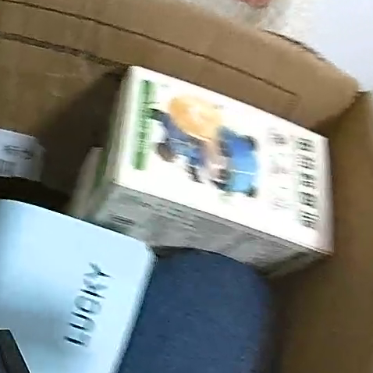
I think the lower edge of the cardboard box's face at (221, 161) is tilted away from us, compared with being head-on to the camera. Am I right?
No.
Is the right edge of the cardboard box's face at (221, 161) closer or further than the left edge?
Further.
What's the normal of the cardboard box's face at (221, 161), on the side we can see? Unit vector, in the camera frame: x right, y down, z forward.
(0.42, -0.42, -0.81)
